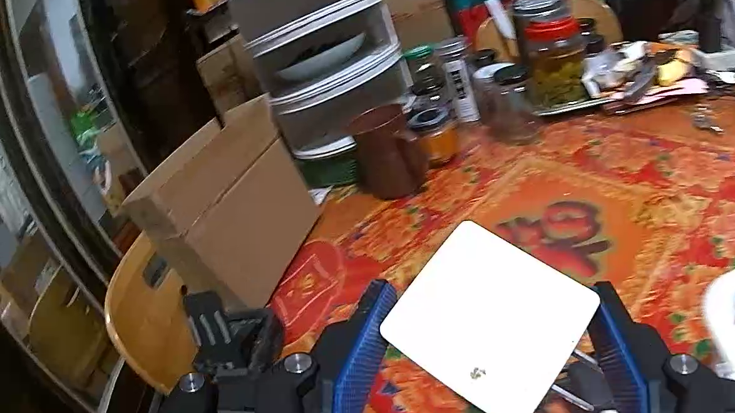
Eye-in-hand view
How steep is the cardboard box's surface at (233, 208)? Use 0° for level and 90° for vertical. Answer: 89°
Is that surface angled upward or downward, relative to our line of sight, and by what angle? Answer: upward by 7°
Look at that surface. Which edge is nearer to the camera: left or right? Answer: the left edge
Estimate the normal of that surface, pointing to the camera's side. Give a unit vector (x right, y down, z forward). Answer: x=0.84, y=-0.10, z=-0.54
